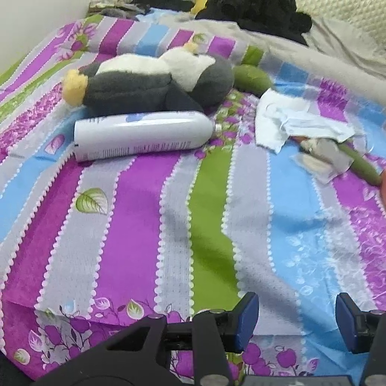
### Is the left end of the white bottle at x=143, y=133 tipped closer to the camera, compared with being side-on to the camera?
yes

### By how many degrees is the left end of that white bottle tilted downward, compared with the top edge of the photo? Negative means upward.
4

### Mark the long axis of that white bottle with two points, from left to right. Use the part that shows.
x=74, y=142 and x=214, y=131

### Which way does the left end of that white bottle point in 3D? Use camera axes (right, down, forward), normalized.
(-0.93, 0.11, -0.35)

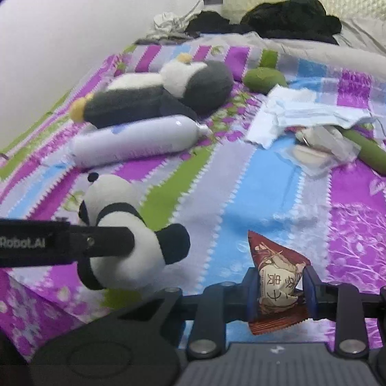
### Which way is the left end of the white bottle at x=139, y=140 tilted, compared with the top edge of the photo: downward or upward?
down

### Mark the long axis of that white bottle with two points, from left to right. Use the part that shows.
x=69, y=155 and x=210, y=129

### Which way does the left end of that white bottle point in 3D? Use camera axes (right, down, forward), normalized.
(-0.99, 0.15, -0.01)

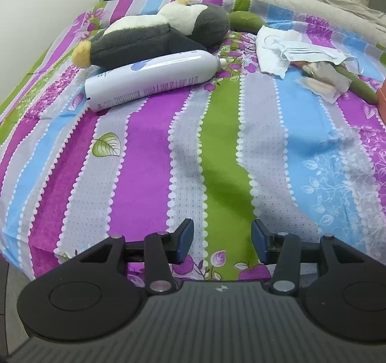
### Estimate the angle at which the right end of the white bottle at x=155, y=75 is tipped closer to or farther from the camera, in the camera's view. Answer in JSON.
{"direction": "farther", "degrees": 7}

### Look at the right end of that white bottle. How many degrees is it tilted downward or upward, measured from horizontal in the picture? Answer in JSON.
{"direction": "up", "degrees": 15}

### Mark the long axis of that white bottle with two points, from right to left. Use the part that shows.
x=225, y=61 and x=87, y=98

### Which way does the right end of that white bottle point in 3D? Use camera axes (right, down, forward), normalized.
(0.93, -0.33, 0.14)

